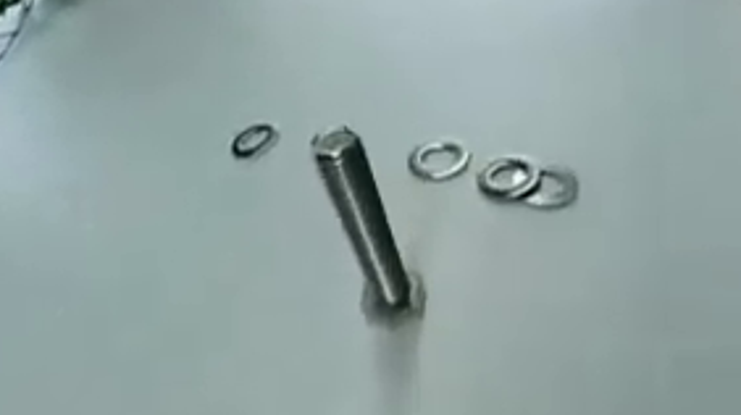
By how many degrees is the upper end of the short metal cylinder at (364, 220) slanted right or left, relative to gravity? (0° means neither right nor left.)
Right by 1°

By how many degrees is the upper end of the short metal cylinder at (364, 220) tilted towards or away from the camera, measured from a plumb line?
Away by 1°

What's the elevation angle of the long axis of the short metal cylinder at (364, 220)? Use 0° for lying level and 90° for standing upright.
89°

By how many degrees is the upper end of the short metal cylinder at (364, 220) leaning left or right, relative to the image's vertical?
Left by 21°

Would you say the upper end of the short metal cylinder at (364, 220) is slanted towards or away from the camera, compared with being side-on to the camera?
Towards

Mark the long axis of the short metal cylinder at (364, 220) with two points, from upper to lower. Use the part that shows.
(330, 129) and (400, 313)

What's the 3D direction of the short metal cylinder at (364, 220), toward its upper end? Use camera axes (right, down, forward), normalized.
x=-0.24, y=-0.67, z=-0.70

